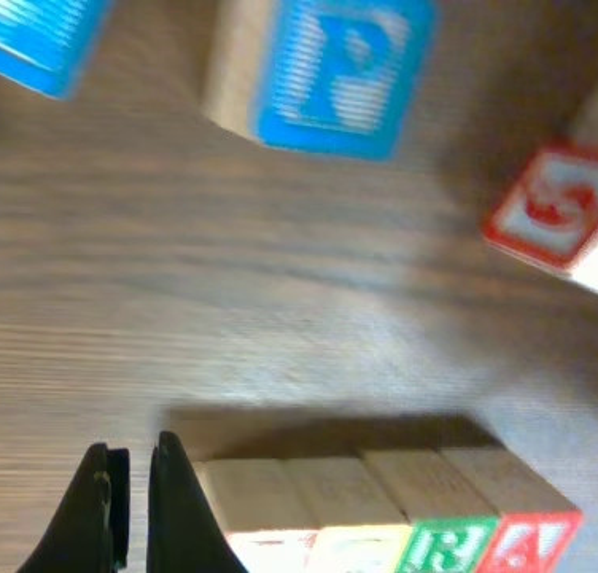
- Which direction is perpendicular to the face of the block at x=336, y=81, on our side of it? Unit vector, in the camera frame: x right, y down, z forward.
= (0.41, 0.40, -0.82)
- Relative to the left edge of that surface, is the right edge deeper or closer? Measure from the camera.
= deeper
